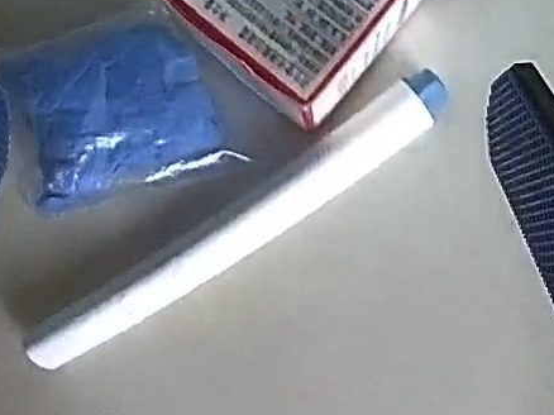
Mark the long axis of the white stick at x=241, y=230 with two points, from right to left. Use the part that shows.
x=443, y=84 and x=28, y=357

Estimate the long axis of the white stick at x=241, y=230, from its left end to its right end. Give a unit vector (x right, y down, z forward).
(0.81, -0.57, -0.13)

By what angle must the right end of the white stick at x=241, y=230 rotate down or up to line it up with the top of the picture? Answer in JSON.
{"turn": "down", "degrees": 33}

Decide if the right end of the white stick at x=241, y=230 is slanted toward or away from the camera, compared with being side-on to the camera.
toward

